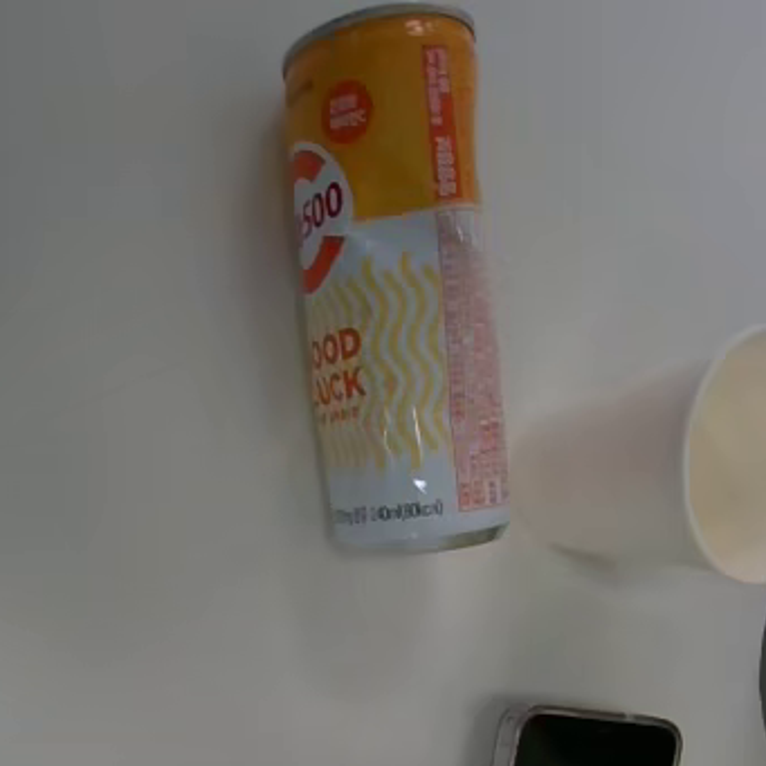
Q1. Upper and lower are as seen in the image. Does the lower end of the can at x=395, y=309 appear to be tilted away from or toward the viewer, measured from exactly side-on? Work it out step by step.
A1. Ends: lower x=419, y=550; upper x=366, y=9
Axis, upper to lower (right, down, forward): (0.12, 0.99, -0.07)
Result: toward the viewer

